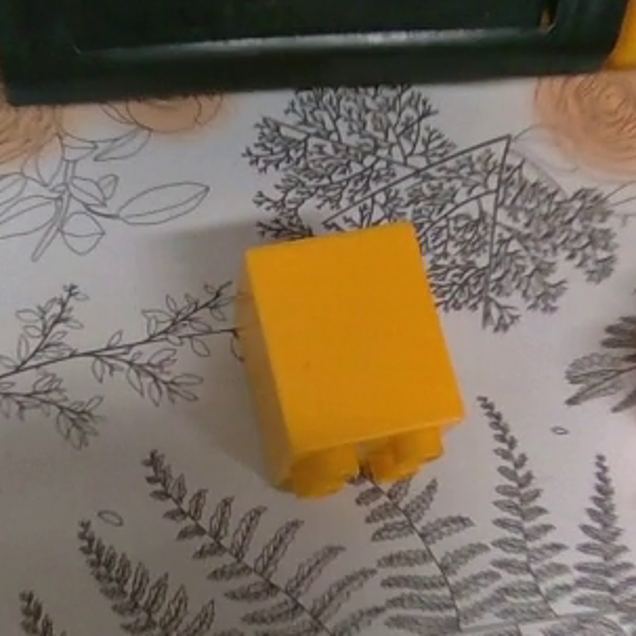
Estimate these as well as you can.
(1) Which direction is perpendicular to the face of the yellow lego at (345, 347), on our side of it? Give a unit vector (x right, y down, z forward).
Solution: x=0.15, y=-0.37, z=-0.92
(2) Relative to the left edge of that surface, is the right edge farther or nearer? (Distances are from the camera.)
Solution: farther
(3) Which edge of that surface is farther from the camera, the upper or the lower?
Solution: upper
